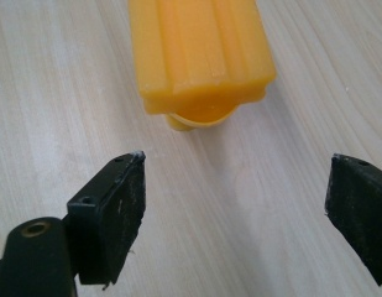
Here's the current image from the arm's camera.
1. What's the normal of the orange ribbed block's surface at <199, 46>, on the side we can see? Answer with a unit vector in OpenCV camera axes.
[-0.01, -0.26, -0.97]
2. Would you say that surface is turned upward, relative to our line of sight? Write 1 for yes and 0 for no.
1
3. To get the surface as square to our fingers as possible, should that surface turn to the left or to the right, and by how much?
turn it to the left by 3 degrees
